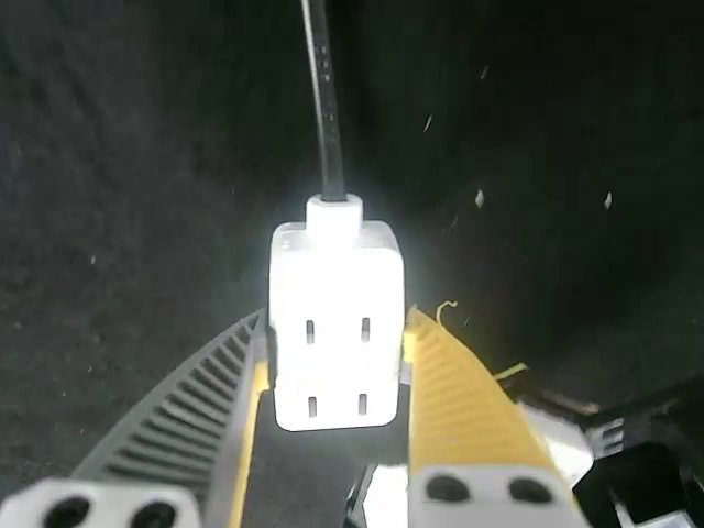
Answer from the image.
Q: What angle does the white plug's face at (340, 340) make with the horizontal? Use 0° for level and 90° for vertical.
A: 14 deg
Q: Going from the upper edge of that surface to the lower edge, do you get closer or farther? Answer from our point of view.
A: Farther
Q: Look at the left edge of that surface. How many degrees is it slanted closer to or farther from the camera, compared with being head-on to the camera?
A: Closer to the camera by 6 deg
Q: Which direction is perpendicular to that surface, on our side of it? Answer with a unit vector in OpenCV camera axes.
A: [0.11, 0.41, -0.90]
